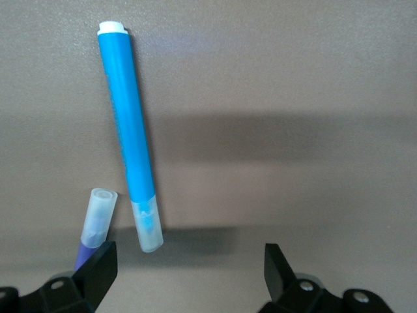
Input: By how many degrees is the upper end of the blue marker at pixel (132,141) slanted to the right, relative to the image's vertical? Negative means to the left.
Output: -10
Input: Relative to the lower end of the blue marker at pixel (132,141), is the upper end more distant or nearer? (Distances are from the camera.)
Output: nearer
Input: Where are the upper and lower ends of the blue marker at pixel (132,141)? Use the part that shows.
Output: (111,21) and (153,251)
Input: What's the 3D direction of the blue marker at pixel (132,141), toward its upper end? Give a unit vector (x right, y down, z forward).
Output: x=-0.10, y=-0.96, z=-0.27
